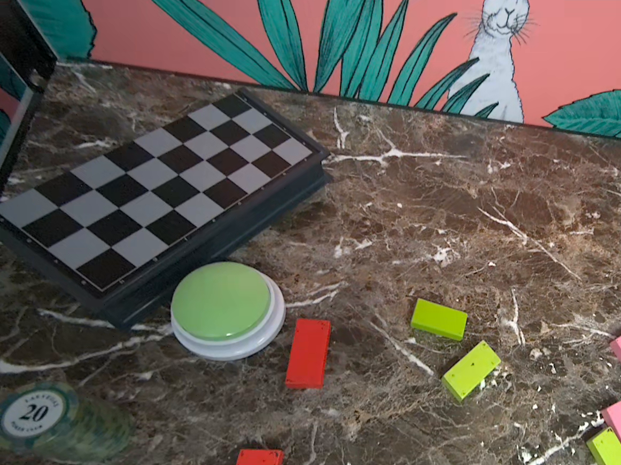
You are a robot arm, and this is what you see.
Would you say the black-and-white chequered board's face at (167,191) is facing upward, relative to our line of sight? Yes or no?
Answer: Yes
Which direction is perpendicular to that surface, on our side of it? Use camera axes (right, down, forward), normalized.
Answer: [-0.08, -0.60, -0.80]
